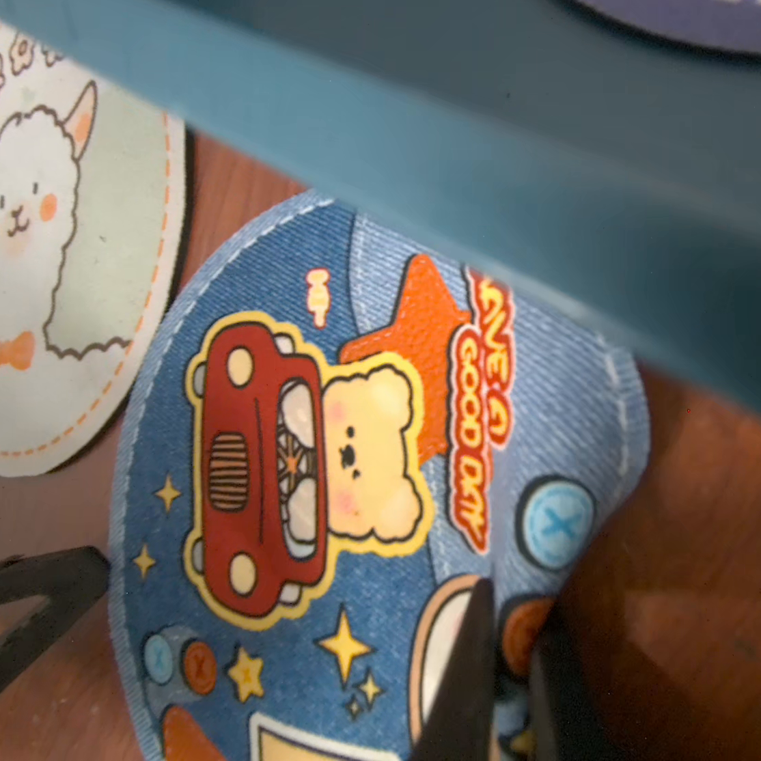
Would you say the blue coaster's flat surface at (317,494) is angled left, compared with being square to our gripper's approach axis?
yes

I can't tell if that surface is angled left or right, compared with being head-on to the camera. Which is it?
left

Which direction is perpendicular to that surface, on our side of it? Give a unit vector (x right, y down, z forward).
x=-0.60, y=0.01, z=-0.80

